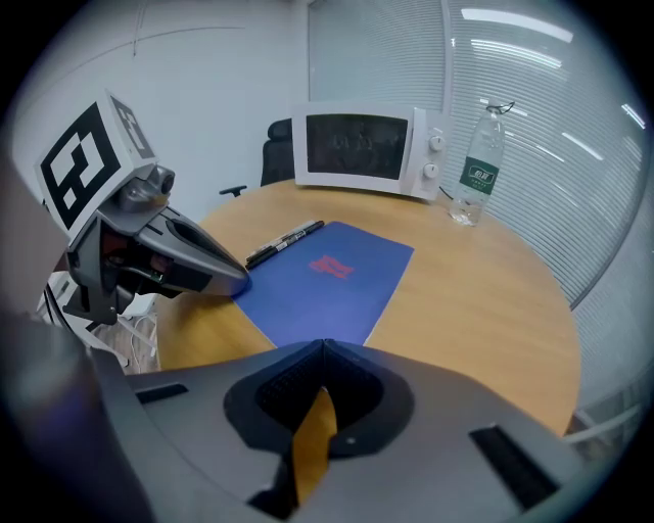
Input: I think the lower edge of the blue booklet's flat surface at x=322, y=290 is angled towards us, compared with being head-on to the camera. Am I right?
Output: Yep
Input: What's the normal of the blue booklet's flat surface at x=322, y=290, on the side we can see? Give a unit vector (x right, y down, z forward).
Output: x=0.01, y=-0.77, z=-0.64
